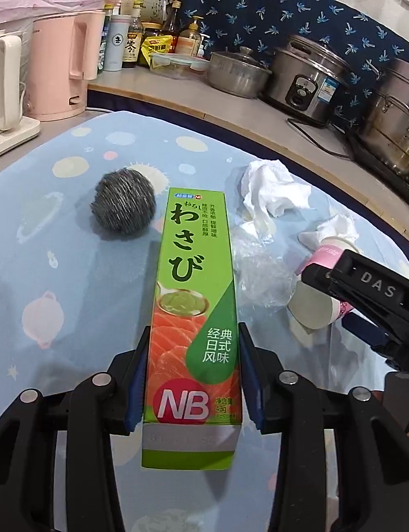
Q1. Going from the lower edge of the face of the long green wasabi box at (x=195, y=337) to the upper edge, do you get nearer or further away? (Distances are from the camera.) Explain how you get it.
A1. Normal (right, down, forward): [0.14, -0.60, -0.79]
Result: further away

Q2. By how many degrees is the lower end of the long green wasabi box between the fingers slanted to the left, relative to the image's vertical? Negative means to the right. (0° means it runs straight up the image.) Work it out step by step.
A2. Ends: lower (x=194, y=470); upper (x=193, y=188)
Result: 0

